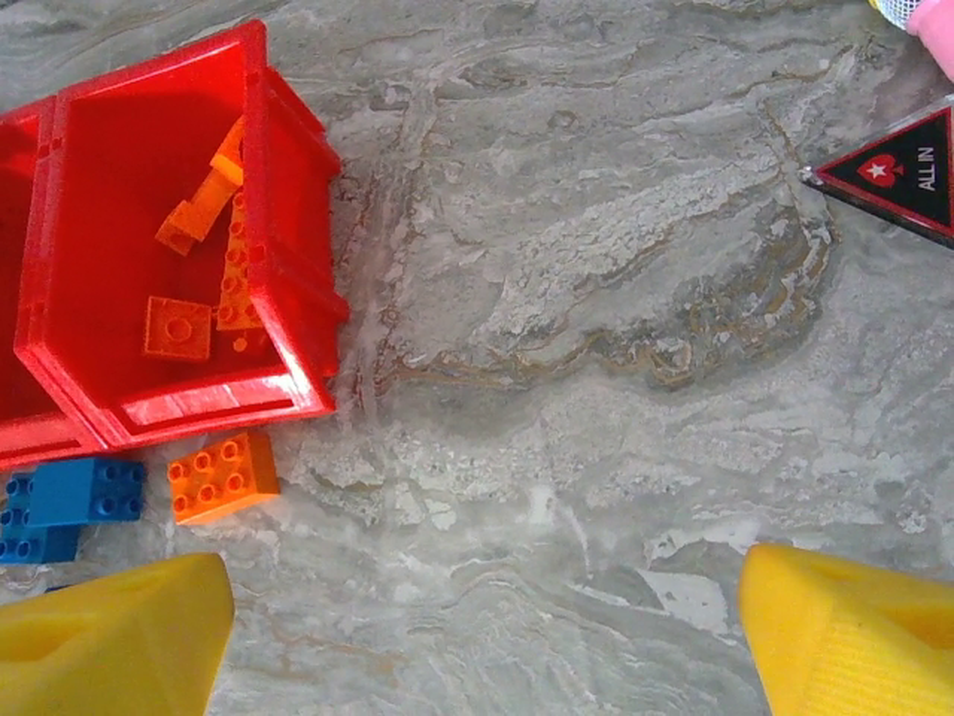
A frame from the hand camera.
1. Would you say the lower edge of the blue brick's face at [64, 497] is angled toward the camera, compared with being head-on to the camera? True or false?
true
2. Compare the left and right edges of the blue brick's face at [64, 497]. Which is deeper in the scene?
left
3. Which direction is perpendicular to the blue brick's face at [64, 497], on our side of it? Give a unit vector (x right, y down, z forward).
x=-0.26, y=-0.26, z=-0.93
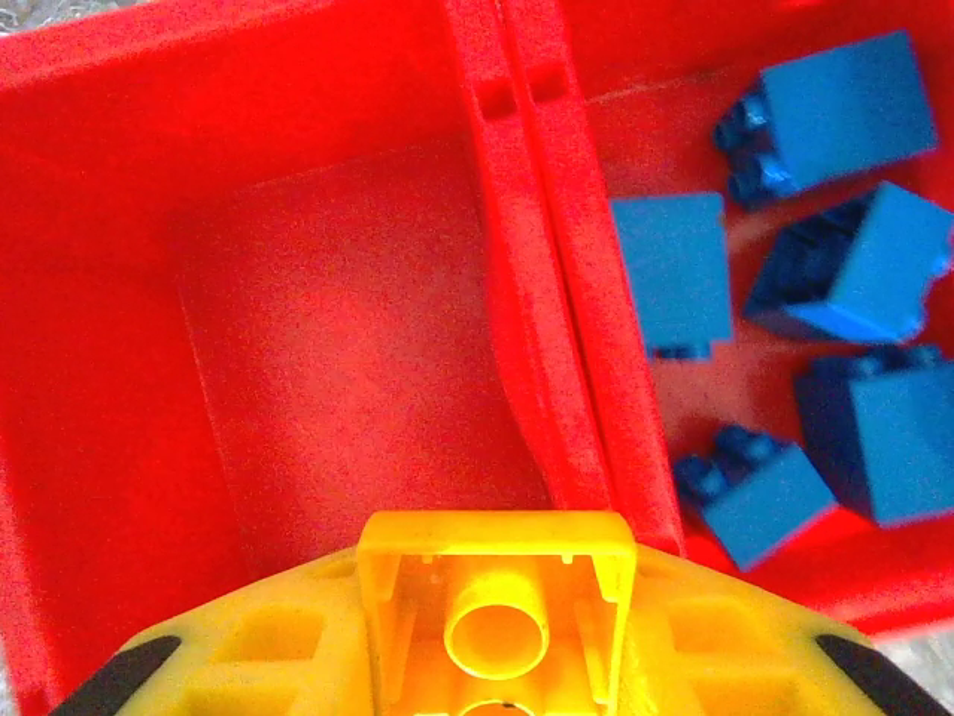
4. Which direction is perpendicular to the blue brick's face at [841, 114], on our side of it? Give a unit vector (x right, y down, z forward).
x=-0.05, y=0.01, z=-1.00
